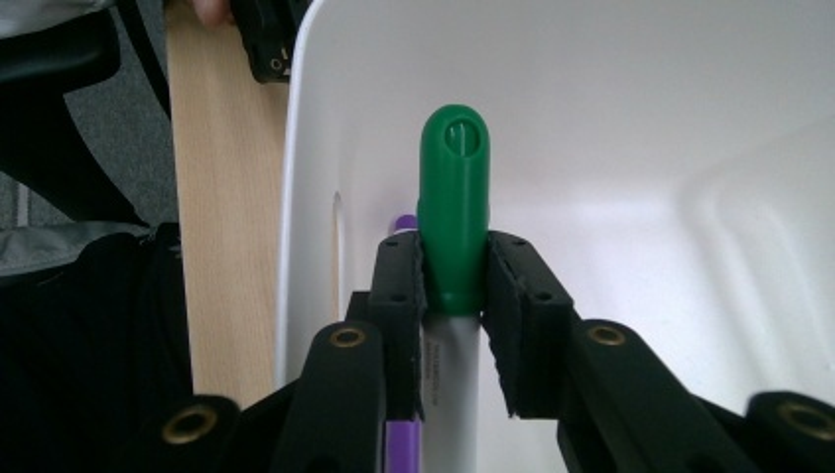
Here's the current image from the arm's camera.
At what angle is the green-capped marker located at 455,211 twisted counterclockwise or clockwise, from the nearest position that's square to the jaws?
clockwise by 1°

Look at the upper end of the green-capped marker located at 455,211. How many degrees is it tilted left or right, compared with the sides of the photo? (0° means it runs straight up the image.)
right by 1°

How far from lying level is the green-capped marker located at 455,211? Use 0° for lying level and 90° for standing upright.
19°

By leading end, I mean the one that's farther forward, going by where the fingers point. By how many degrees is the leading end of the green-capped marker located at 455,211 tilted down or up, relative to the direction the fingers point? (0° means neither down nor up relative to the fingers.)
up by 74°

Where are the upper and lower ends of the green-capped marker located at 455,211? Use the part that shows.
457,105 and 453,314

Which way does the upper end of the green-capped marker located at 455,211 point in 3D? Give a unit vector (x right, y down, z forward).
(0.02, -1.00, -0.03)

